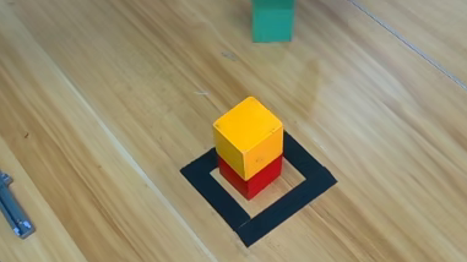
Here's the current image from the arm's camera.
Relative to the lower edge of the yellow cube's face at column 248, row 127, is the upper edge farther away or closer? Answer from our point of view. farther away
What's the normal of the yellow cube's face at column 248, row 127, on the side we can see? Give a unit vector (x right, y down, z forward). (-0.07, -0.58, -0.81)
